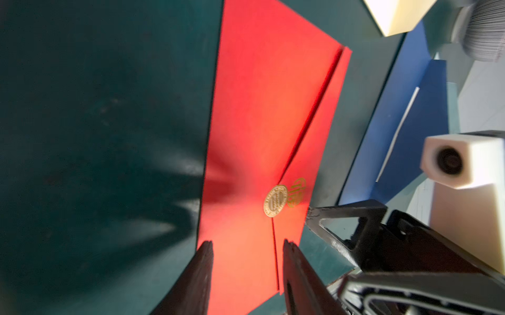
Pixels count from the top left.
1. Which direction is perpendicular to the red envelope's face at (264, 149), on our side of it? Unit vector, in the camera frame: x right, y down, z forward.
[0.59, 0.32, -0.74]
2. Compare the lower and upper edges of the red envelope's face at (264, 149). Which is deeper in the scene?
Lower.
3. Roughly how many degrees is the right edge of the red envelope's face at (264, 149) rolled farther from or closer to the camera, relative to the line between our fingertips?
35 deg farther.
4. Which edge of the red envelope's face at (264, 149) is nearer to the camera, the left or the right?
Left.
